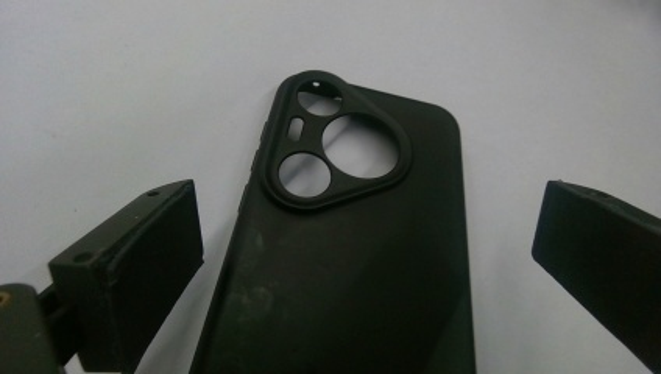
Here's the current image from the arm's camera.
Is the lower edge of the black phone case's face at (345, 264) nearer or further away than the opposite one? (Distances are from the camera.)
Nearer.

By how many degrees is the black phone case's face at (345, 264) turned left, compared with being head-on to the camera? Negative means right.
-12

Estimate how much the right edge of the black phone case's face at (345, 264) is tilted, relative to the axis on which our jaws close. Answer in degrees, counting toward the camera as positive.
-10

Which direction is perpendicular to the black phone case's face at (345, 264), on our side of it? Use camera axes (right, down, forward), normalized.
(0.17, -0.47, -0.87)

